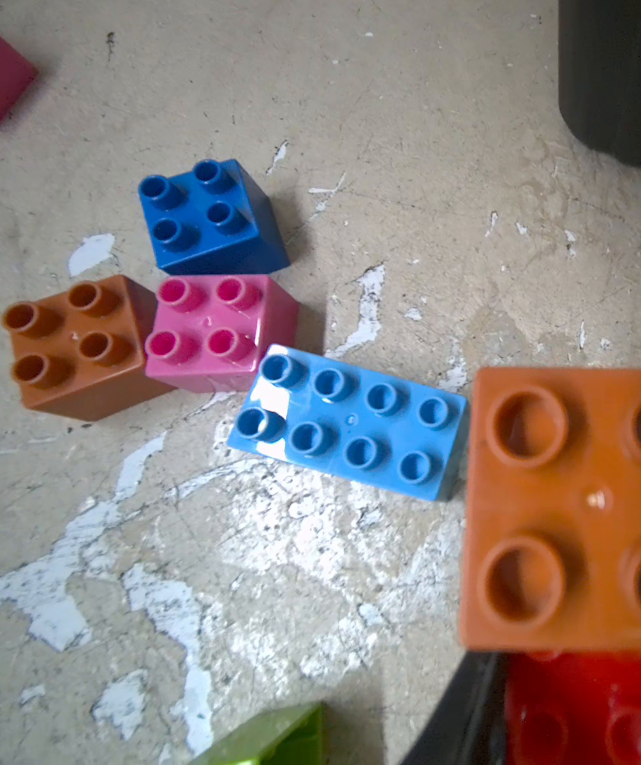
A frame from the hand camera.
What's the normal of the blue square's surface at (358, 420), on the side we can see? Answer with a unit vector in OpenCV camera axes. x=-0.38, y=-0.29, z=-0.88
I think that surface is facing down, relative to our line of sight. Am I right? no
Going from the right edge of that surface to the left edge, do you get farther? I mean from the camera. yes
